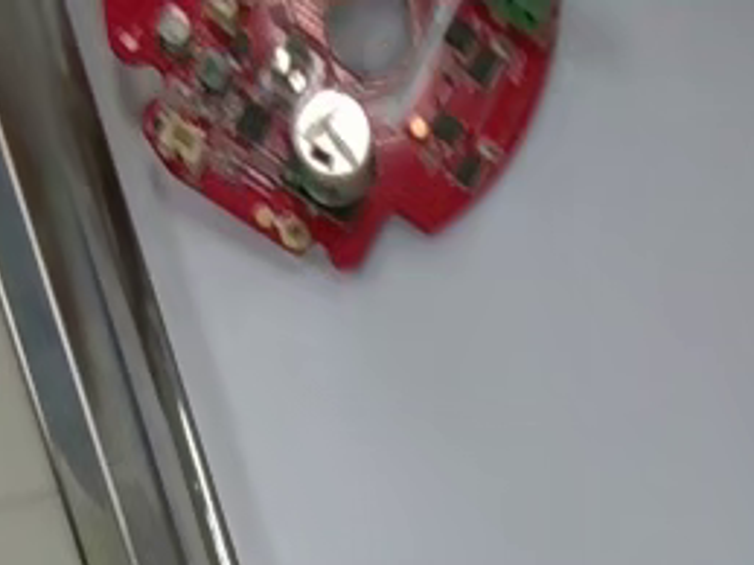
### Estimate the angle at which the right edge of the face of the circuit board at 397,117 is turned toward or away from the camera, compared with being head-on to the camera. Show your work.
Normal (right, down, forward): (0.08, -0.20, -0.98)
Result: away from the camera by 6°

